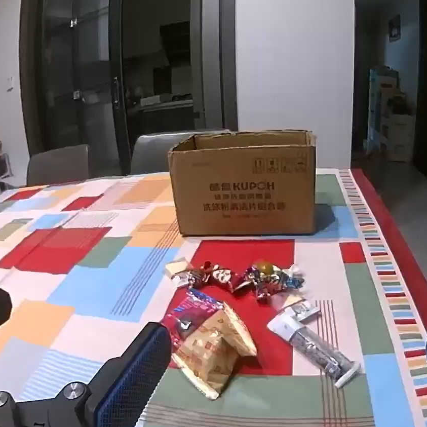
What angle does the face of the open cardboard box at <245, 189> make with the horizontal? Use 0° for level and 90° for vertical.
89°.
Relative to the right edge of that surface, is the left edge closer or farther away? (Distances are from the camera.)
Farther away.
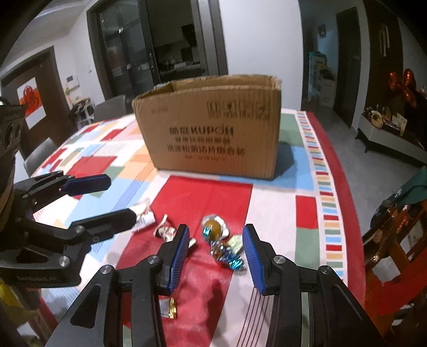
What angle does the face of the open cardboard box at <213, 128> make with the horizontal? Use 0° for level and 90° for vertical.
90°.
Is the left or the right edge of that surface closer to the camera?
Right.
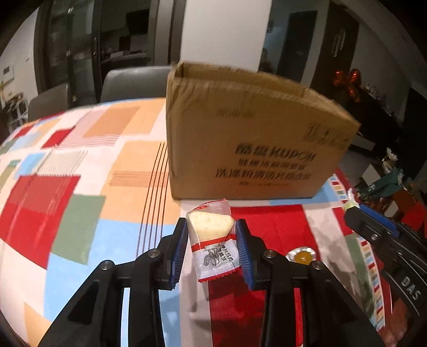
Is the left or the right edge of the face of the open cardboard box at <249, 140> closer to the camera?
Left.
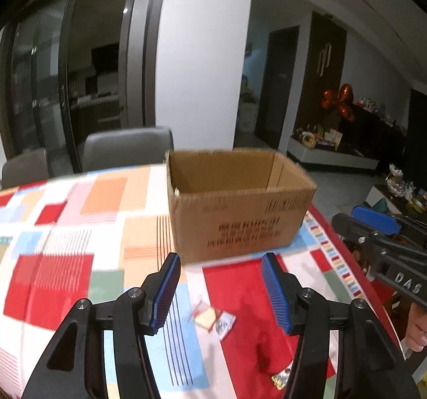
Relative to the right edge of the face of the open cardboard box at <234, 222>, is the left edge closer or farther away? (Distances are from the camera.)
Closer.
